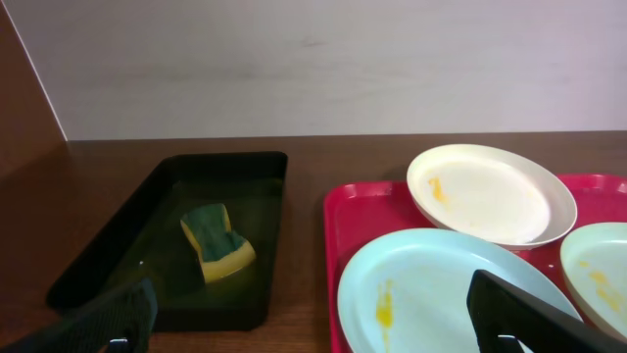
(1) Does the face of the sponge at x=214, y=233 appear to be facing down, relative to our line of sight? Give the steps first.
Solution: Normal (right, down, forward): x=-0.05, y=-0.83, z=-0.56
Result: no
